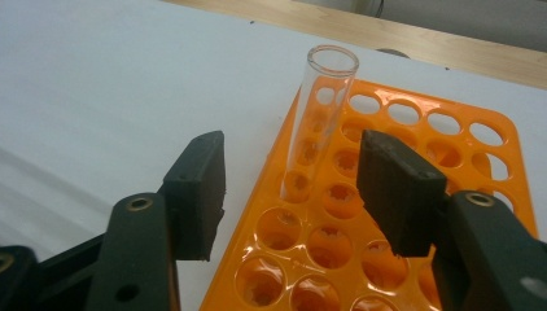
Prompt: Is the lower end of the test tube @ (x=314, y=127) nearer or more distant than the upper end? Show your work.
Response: Ends: lower (x=291, y=202); upper (x=339, y=46)
Axis, upper to lower (right, down, forward): [-0.09, 0.58, 0.81]
Result: more distant

